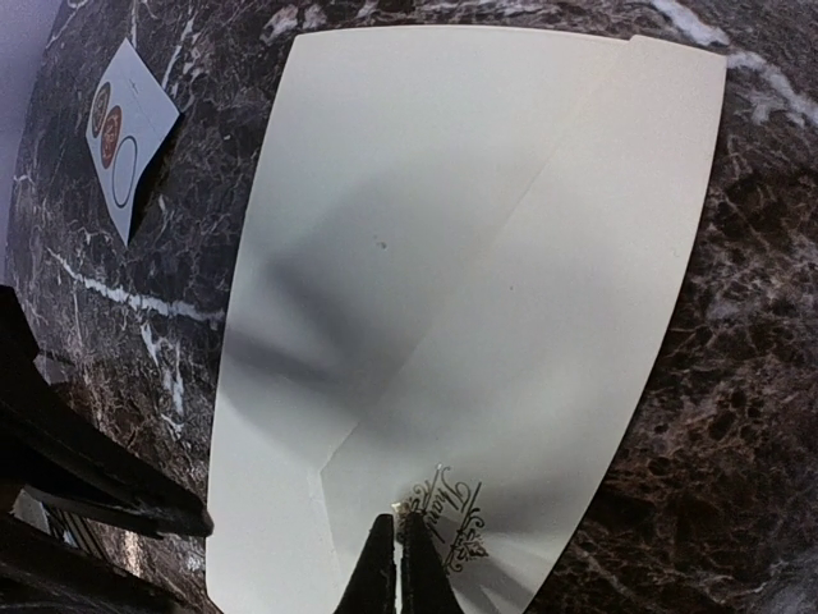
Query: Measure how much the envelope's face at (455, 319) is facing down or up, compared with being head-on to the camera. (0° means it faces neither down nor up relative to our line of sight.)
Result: 3° down
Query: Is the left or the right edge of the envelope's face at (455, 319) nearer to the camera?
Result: the right edge
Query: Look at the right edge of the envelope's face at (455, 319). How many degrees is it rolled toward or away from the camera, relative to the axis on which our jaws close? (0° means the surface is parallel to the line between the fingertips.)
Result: 31° toward the camera
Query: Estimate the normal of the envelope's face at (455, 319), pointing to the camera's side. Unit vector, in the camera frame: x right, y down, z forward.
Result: x=-0.50, y=0.03, z=-0.87
